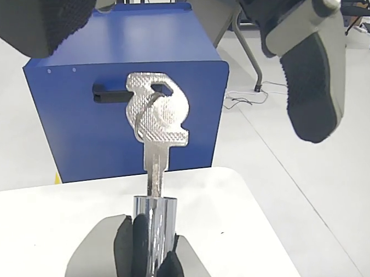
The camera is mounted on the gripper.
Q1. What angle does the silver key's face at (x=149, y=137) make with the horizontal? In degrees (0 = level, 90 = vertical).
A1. 50°.

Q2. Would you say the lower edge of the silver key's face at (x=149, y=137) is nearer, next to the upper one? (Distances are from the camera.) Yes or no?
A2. Yes.

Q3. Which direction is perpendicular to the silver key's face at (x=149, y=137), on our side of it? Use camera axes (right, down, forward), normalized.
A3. x=0.19, y=-0.19, z=-0.96

